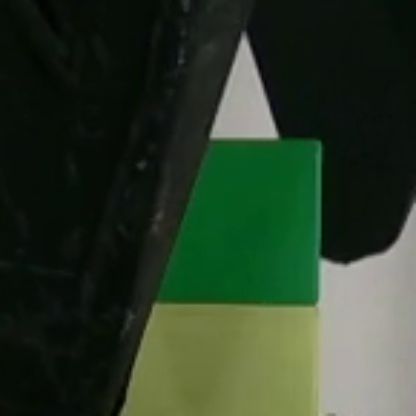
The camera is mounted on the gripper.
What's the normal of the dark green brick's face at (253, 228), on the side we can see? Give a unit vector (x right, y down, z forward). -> [-0.03, -0.12, -0.99]
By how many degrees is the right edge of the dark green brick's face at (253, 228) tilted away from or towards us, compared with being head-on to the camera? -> 0 degrees
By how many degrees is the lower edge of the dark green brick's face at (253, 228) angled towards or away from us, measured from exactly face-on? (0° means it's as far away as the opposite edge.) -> 6 degrees towards us
